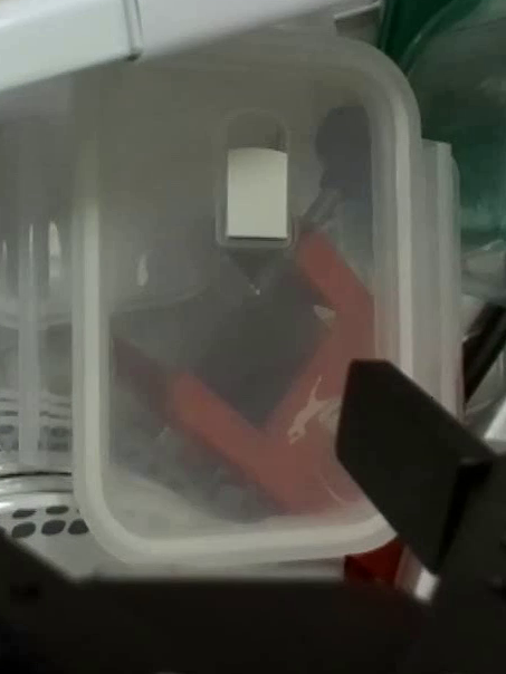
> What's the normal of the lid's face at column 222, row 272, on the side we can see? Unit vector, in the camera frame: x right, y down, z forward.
[0.63, 0.21, -0.75]
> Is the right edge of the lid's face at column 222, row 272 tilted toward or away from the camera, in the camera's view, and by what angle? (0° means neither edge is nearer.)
away from the camera by 38 degrees
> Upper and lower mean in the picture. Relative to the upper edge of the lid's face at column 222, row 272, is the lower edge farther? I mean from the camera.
yes
